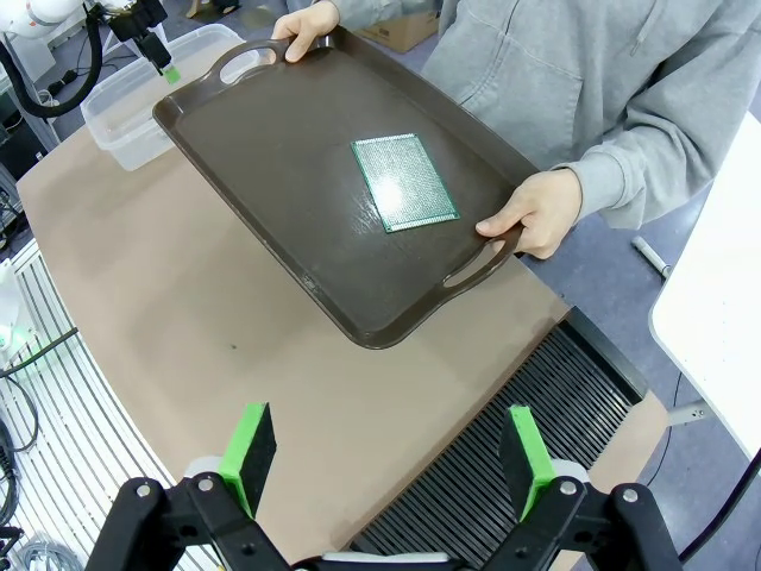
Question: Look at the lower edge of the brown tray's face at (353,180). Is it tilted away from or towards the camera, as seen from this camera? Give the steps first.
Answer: Normal (right, down, forward): x=0.15, y=-0.39, z=-0.91
Result: Towards the camera

